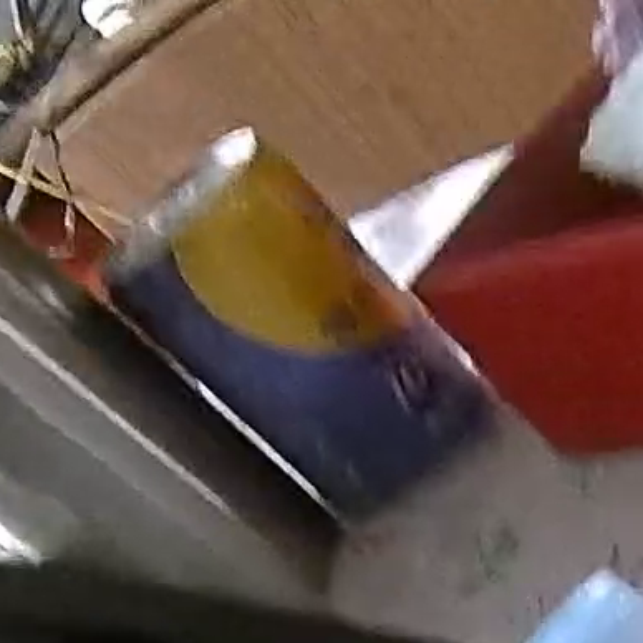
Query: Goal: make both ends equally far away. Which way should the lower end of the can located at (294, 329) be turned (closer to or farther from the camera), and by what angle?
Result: turn it 21 degrees closer to the camera
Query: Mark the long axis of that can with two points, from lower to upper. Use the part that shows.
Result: (427, 474) and (163, 189)
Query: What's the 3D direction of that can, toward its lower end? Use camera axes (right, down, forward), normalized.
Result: x=0.61, y=0.71, z=0.35
